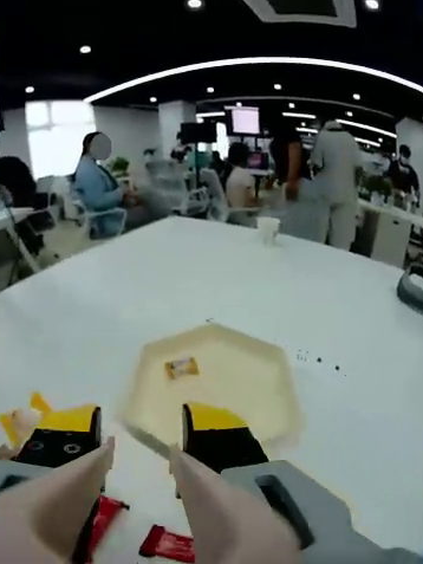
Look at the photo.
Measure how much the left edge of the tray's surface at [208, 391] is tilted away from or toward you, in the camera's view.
5 degrees toward.
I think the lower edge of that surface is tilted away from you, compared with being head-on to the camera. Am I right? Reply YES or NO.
NO
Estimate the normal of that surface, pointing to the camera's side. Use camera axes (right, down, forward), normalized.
[0.03, -0.87, -0.50]
